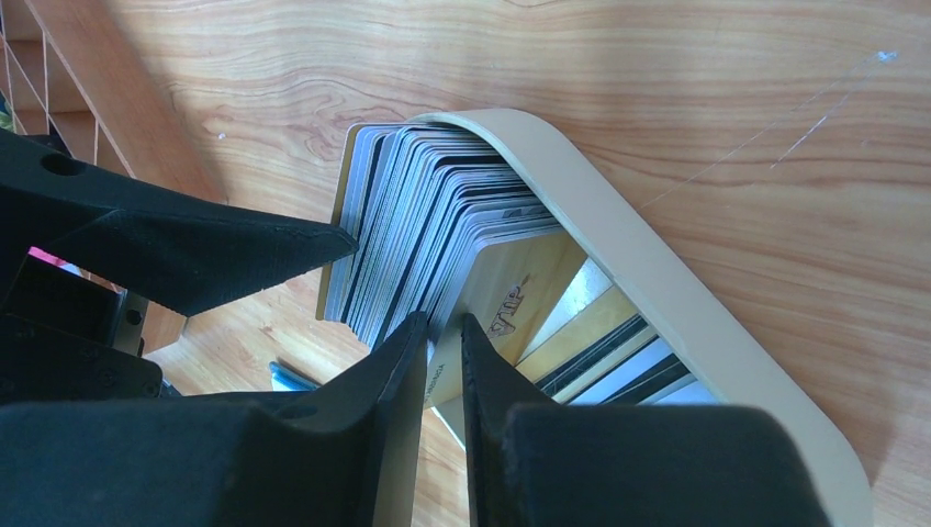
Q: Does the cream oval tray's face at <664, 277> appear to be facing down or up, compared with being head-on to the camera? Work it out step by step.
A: Normal (right, down, forward): [0.52, -0.57, -0.64]
Result: Up
